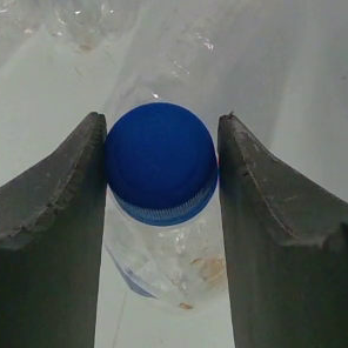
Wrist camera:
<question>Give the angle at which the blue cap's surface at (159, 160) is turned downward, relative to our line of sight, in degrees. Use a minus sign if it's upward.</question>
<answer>-15</answer>
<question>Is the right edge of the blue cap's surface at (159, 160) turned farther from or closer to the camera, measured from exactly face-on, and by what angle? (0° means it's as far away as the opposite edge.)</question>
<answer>farther from the camera by 2 degrees</answer>
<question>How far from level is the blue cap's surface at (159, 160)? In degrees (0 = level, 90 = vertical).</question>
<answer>5 degrees</answer>
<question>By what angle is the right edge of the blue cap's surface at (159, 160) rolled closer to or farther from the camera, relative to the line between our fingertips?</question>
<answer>farther from the camera by 3 degrees</answer>
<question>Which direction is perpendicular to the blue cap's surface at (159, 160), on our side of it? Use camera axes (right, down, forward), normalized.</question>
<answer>(0.06, -0.23, -0.97)</answer>
